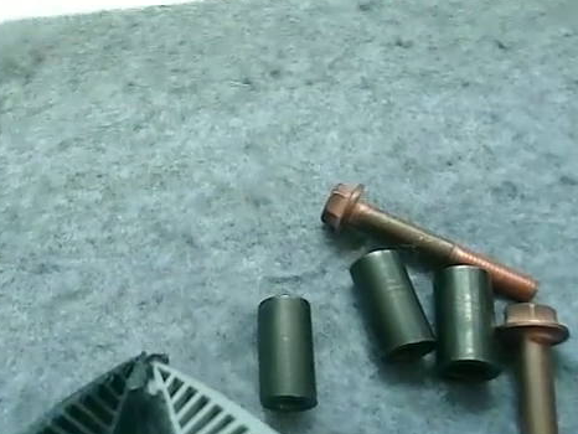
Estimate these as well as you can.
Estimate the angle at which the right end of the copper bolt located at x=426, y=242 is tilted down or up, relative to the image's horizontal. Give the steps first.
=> Ends: right x=537, y=290; left x=327, y=199
Result: 23 degrees down
